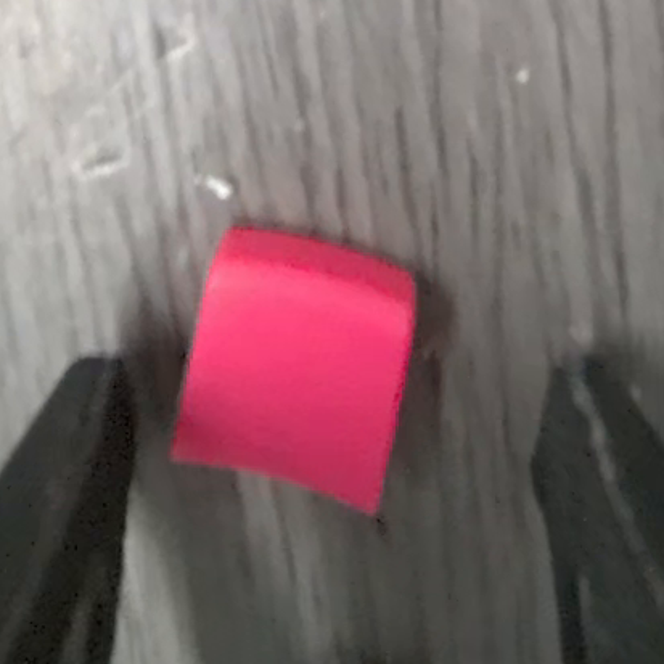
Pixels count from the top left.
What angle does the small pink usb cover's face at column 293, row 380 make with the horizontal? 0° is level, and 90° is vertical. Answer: 4 degrees.
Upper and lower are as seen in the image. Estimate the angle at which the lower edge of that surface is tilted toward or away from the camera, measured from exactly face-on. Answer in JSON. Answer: {"direction": "away", "degrees": 29}
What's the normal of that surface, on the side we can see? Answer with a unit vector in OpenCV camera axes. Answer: (-0.11, 0.46, -0.88)
